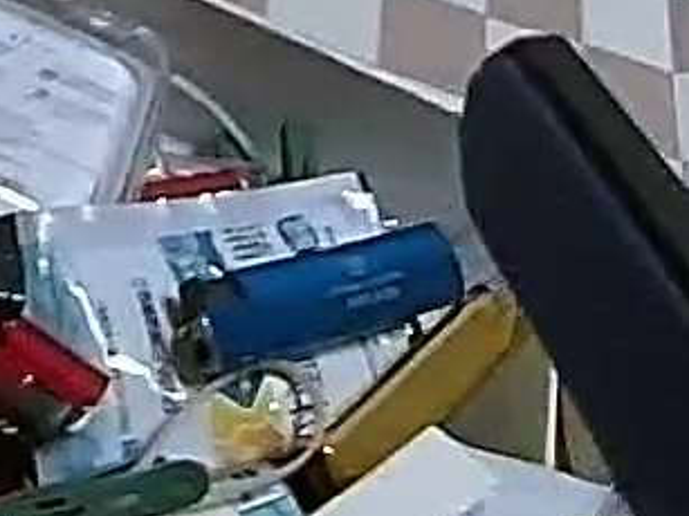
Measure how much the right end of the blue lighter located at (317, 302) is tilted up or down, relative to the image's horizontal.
Up by 17°.

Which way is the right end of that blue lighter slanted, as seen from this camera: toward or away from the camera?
Away from the camera.

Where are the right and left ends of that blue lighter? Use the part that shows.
(458, 256) and (174, 342)

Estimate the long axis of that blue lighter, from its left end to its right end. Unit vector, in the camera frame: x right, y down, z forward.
[0.71, -0.19, 0.68]

